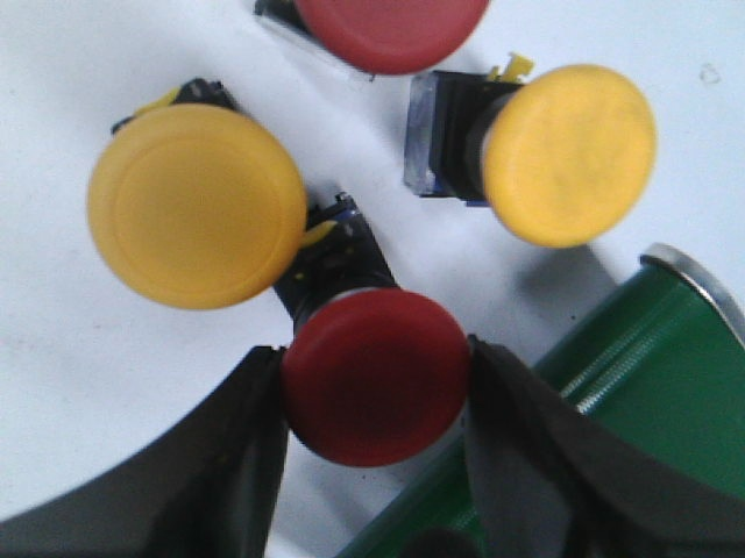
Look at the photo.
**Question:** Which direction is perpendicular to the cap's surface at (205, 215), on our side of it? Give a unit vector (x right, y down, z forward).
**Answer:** x=0.21, y=0.33, z=-0.92

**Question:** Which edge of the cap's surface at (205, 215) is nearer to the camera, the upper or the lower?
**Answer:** Upper.

